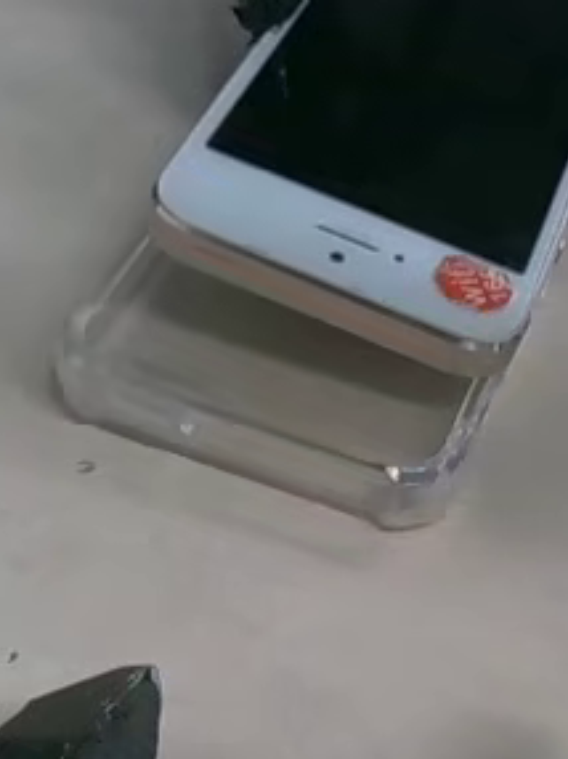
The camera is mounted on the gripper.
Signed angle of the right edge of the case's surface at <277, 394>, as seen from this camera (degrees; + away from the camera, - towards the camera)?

3

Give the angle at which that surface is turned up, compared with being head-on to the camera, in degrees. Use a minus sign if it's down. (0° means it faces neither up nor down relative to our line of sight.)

41

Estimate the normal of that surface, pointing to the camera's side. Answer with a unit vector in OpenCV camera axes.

[0.05, -0.67, -0.74]

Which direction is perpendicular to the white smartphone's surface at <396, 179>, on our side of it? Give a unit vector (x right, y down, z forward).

[0.07, -0.66, -0.75]

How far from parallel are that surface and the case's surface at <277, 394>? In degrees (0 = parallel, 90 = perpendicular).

2°

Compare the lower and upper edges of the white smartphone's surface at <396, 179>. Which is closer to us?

lower

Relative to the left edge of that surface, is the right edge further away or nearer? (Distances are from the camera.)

further away

